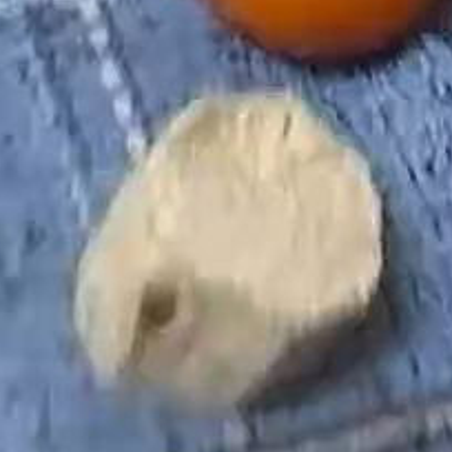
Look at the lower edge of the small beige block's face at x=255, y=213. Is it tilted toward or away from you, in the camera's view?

Toward

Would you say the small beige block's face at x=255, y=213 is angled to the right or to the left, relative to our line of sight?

Right

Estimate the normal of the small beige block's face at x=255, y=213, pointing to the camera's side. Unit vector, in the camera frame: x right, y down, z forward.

(0.39, -0.52, -0.76)

